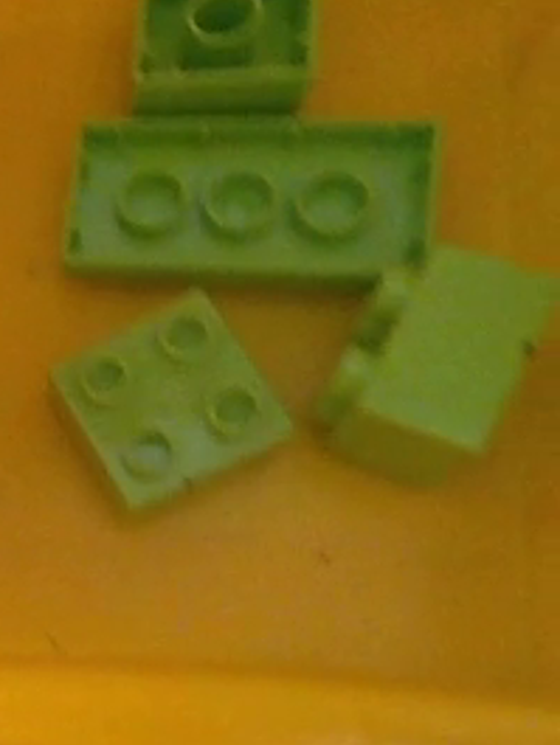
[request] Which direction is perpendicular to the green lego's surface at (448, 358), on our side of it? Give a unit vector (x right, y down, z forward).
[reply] x=0.17, y=-0.27, z=-0.95
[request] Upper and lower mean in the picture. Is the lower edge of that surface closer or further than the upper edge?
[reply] Closer.
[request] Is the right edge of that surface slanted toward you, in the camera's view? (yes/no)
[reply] No.
